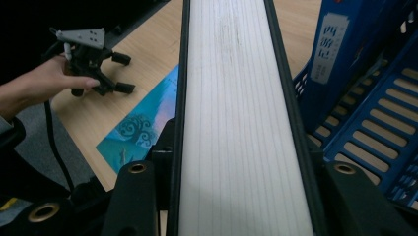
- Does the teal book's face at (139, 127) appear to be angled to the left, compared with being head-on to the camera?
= Yes.
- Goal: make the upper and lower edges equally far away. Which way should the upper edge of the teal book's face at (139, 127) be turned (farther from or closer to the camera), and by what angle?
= Turn it closer to the camera by 28 deg.
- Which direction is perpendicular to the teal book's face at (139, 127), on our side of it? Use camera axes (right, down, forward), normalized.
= x=-0.22, y=-0.45, z=-0.86
